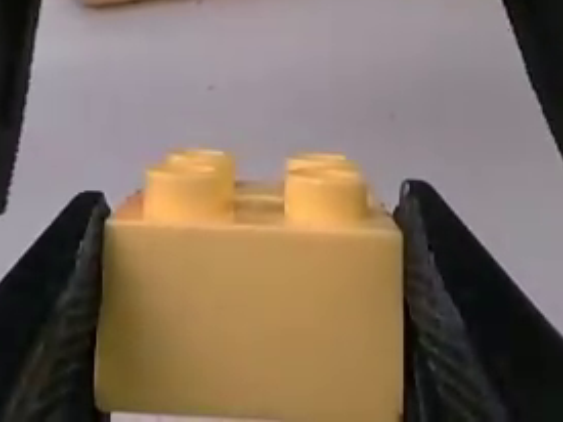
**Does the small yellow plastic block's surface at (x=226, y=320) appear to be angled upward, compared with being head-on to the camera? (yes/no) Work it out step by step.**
Normal (right, down, forward): [0.02, 0.16, -0.99]
Result: No

